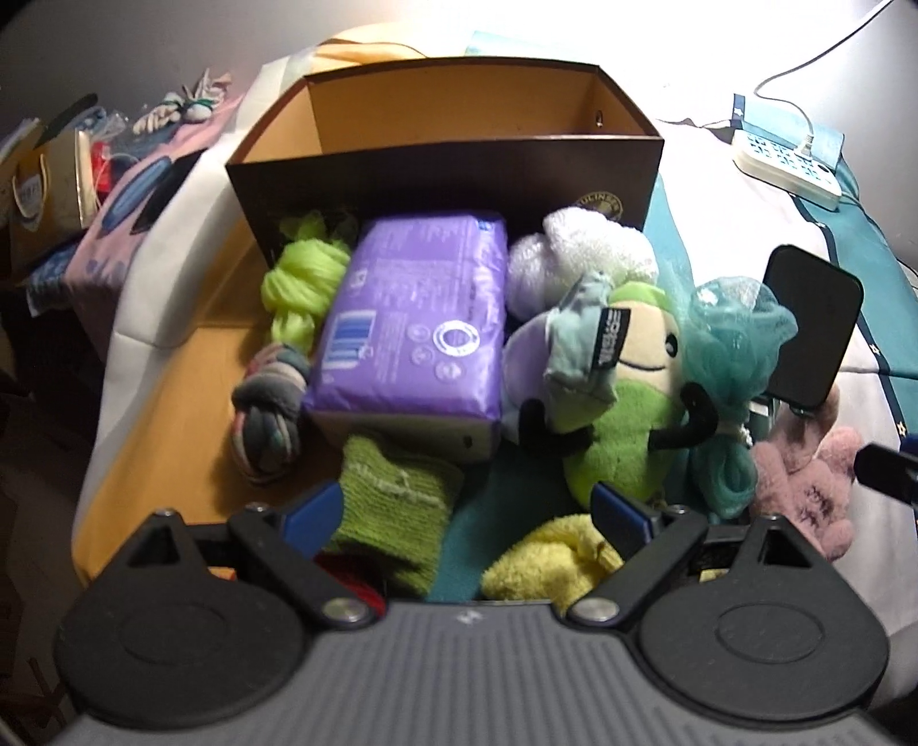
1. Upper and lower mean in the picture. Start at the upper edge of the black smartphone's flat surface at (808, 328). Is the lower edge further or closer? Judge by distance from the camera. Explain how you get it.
Normal (right, down, forward): (-0.33, 0.33, -0.88)
Result: Further.
